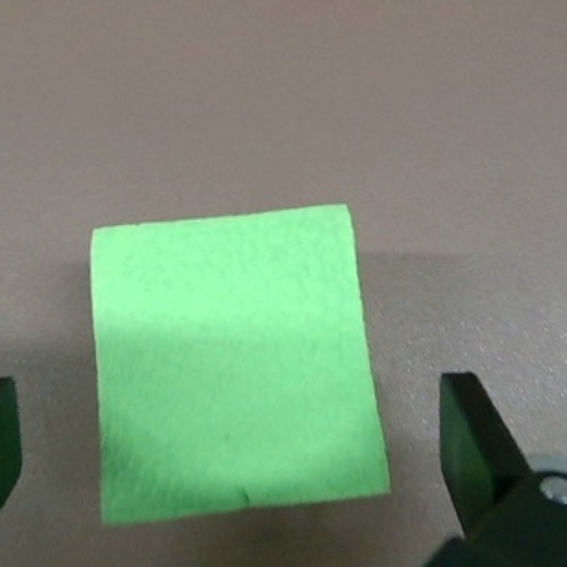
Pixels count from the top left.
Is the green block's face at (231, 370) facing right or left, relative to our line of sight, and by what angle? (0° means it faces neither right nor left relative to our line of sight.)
left by 7 degrees
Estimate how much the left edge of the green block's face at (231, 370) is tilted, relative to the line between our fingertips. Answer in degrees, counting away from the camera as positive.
4
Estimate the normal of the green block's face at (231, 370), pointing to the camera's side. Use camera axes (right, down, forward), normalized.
[-0.06, -0.12, -0.99]
